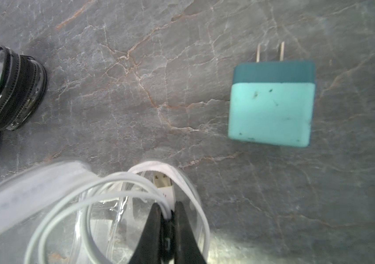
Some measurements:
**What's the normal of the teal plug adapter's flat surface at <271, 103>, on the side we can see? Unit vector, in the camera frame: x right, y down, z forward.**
[-0.19, -0.04, -0.98]

